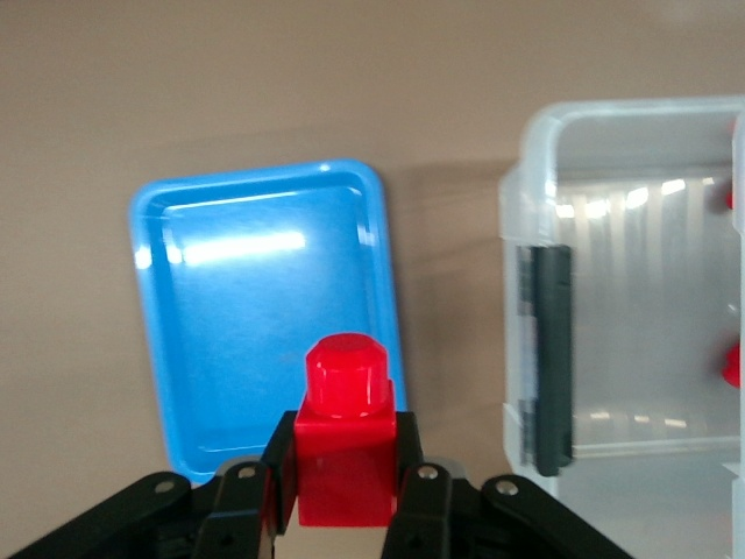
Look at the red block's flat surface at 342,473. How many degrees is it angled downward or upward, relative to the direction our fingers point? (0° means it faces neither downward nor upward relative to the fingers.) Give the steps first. Normal (right, down, forward): [-0.04, 0.10, -0.99]
Fingers: [0.01, -0.08, 1.00]
Result: 1° downward
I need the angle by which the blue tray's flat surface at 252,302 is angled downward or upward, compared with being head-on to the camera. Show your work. Normal (right, down, forward): [0.02, 0.08, -1.00]
Result: 8° downward
